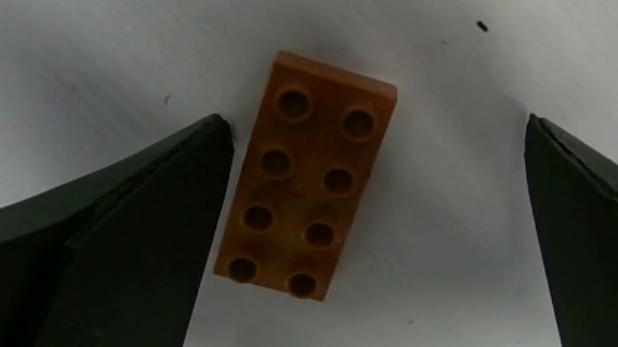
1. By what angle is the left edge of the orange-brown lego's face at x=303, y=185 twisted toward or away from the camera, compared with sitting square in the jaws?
2 deg toward
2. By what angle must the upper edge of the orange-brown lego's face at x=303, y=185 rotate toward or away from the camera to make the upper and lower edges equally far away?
turn it 31 deg away from the camera
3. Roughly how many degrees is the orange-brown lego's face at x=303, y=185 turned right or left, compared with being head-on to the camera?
7 deg left
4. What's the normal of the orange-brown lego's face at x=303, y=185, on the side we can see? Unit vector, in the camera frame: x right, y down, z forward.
(-0.10, 0.49, -0.86)
